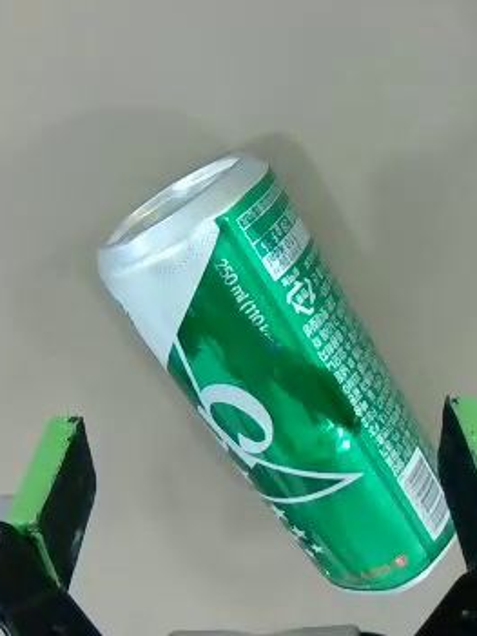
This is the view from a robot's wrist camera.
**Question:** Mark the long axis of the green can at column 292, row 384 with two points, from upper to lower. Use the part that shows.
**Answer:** column 166, row 187 and column 419, row 581

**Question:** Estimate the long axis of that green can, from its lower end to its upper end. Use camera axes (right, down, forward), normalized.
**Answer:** (-0.51, -0.80, -0.31)

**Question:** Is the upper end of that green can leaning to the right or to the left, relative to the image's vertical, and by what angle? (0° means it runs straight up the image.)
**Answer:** 33° left

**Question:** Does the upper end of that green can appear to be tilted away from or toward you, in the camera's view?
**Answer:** Toward

